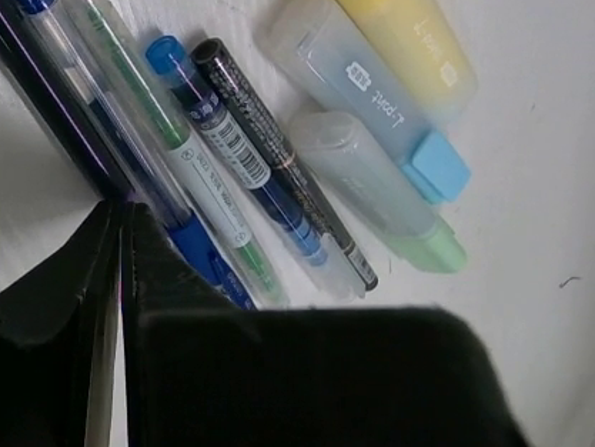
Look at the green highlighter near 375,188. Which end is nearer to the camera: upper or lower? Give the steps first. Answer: Ends: upper 306,110; lower 450,274
Axis, lower to upper (right, down, forward): [-0.46, -0.40, -0.79]
Result: The upper end.
